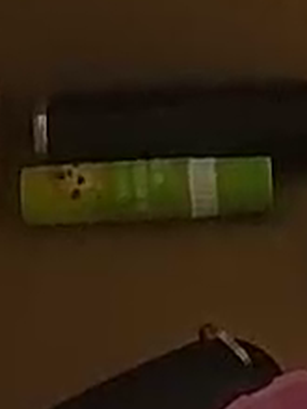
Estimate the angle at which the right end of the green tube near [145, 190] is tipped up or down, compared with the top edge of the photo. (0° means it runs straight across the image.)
Up by 3°.

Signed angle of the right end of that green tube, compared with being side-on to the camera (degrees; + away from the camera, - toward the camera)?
-1

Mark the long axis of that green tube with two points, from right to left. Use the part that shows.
[273, 183] and [18, 198]

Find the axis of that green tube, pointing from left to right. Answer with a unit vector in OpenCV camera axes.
(1.00, -0.06, -0.01)

